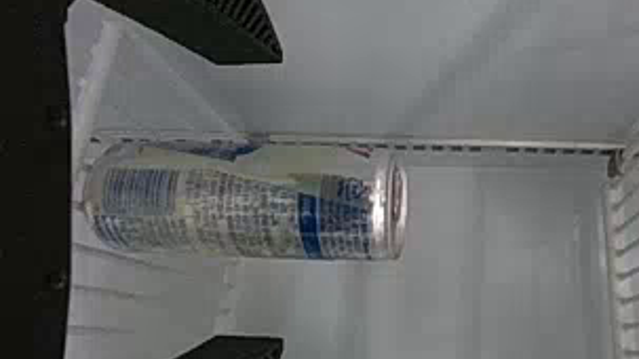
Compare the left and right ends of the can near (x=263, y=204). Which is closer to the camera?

the right end

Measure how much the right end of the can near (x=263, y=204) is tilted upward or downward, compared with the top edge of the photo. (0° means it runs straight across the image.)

3° downward

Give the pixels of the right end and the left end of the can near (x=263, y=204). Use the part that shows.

(x=405, y=212) and (x=84, y=194)

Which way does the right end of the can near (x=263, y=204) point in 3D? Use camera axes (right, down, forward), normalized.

x=0.95, y=0.05, z=-0.32

